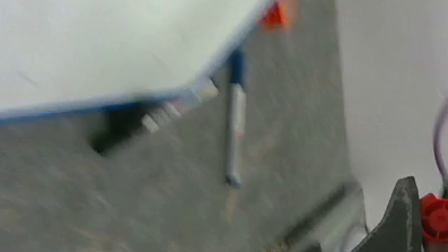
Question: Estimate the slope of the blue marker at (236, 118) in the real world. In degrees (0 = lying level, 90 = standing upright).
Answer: 1 degree.

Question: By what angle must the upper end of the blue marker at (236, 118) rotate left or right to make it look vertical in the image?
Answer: Turn it 3 degrees left.

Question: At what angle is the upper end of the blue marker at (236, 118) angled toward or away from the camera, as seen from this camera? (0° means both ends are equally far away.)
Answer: 3 degrees away from the camera.

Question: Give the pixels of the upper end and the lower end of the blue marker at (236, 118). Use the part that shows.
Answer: (239, 48) and (233, 187)

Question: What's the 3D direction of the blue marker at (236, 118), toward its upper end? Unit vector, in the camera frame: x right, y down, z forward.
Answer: x=0.04, y=-1.00, z=0.04

